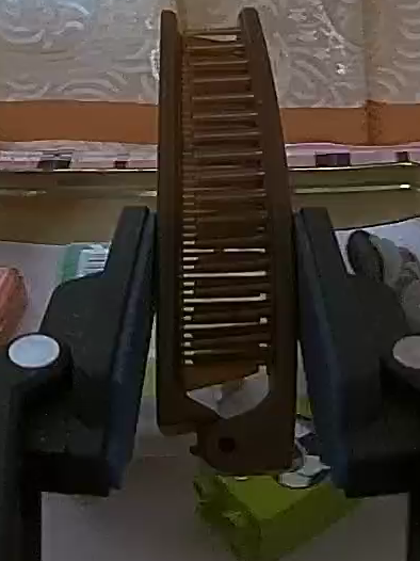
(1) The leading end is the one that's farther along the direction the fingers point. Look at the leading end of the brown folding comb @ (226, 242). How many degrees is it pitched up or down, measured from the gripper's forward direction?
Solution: 35° up
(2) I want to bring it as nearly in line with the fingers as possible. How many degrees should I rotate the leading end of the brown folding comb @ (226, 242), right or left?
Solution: Turn it 2° right
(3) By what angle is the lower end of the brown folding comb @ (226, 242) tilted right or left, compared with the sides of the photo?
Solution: 2° right
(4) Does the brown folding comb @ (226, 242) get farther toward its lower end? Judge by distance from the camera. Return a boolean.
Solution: False
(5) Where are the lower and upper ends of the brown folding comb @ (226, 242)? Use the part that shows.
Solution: (234, 474) and (217, 8)
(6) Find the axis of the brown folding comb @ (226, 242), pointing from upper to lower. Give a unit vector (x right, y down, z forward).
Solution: (0.02, 0.93, -0.36)
